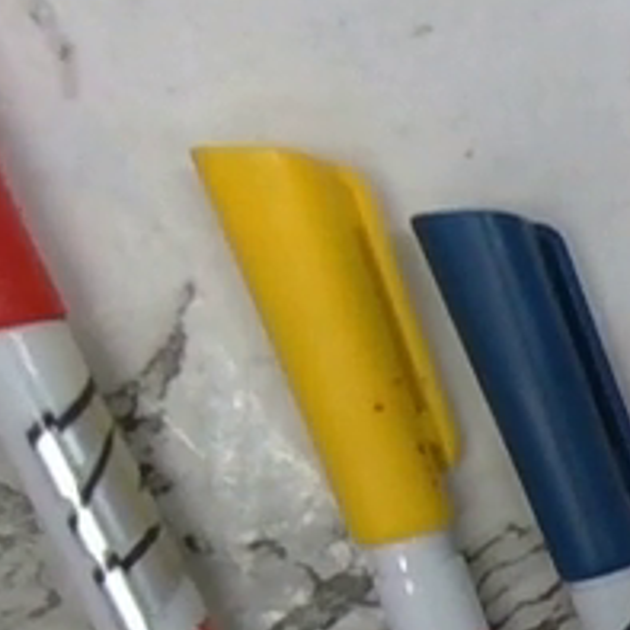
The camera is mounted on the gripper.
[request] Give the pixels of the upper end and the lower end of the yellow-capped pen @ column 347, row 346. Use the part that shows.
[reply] column 266, row 137 and column 420, row 536
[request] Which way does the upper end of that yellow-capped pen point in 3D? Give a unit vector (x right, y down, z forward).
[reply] (-0.28, -0.96, 0.02)
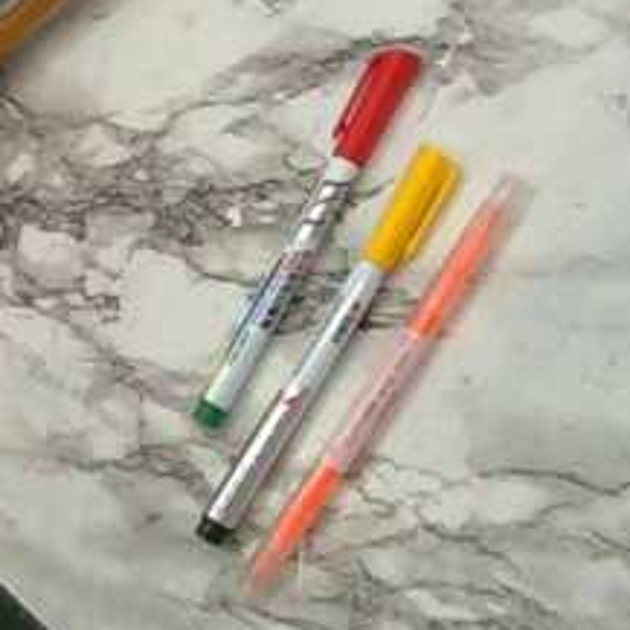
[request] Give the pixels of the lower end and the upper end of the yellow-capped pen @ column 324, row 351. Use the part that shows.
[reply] column 208, row 539 and column 445, row 155
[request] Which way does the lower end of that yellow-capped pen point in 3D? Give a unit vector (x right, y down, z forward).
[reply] (-0.51, 0.86, -0.07)
